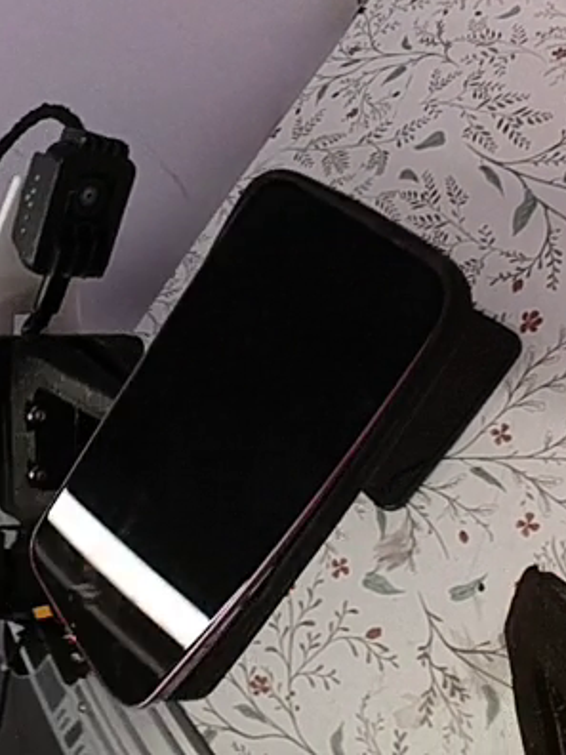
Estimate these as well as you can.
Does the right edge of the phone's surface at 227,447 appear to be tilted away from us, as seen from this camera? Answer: No.
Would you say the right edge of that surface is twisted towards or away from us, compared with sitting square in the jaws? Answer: Towards.
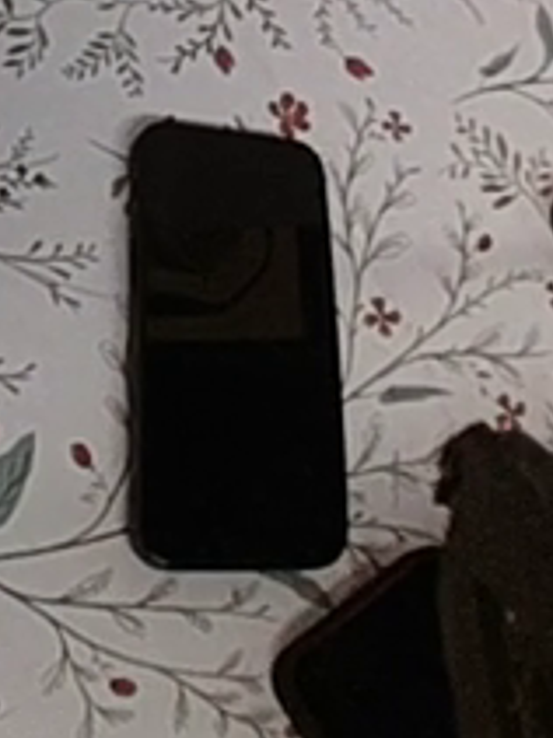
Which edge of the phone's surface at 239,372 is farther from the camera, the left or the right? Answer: Right.
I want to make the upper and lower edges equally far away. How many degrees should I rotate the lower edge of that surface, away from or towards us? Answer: Turn it 15° away from us.
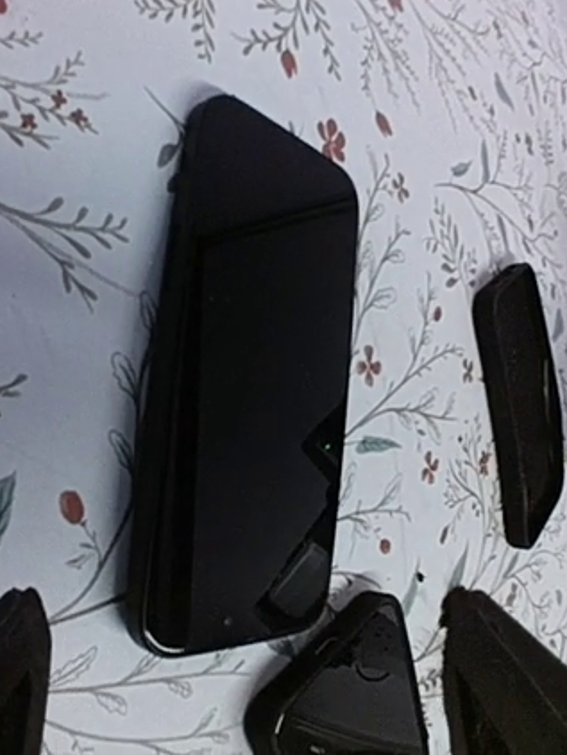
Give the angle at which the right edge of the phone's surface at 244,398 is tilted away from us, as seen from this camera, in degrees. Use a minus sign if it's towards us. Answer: 44
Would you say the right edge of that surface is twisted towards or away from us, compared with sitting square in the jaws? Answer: Away.
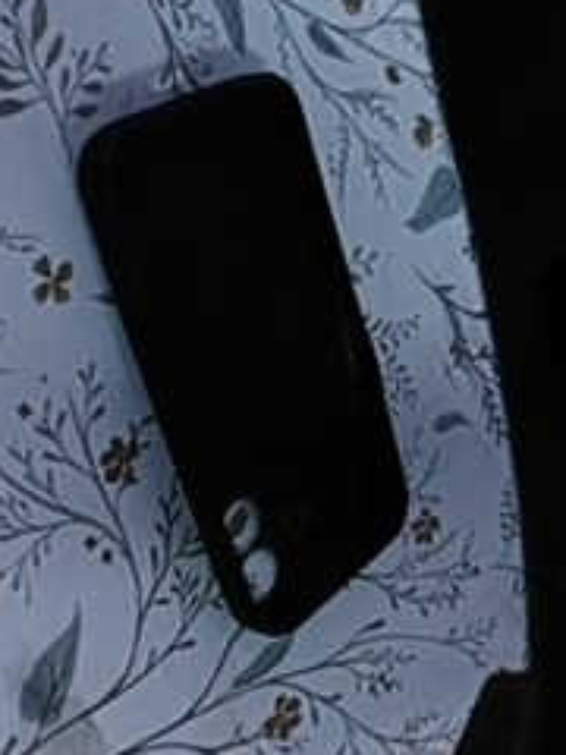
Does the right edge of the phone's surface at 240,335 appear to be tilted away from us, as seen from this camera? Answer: Yes.
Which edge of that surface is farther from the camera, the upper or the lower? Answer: Lower.
